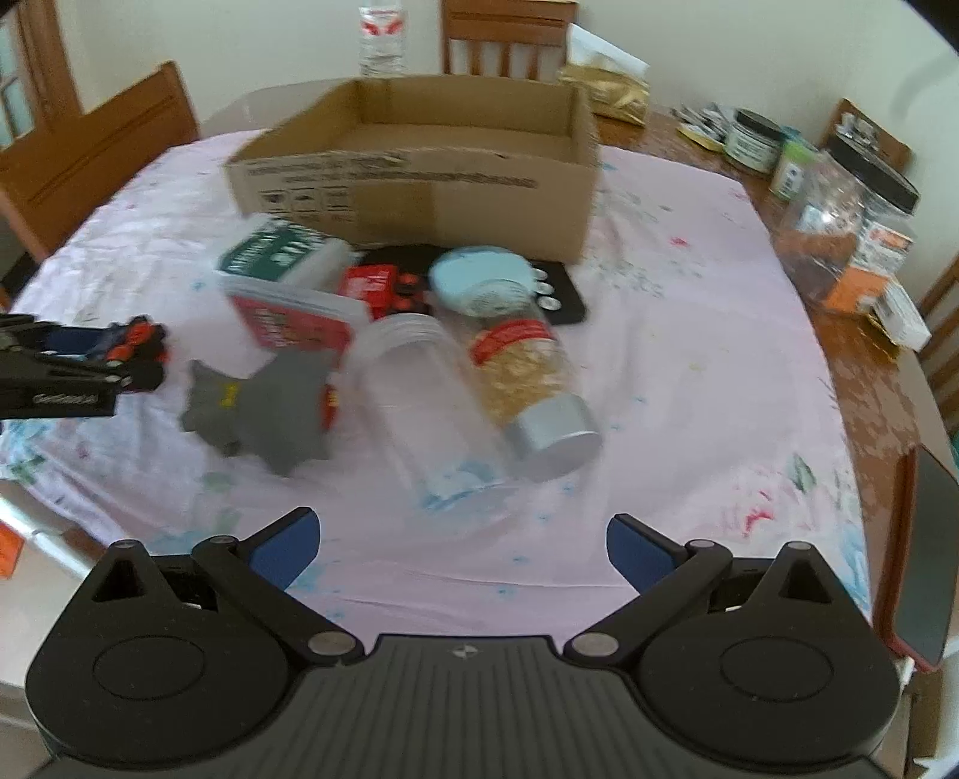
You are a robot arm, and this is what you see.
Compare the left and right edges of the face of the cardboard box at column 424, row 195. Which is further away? The left edge
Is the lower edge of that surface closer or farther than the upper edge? Farther
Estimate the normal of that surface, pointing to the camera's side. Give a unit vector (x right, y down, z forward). x=-0.14, y=0.78, z=-0.61
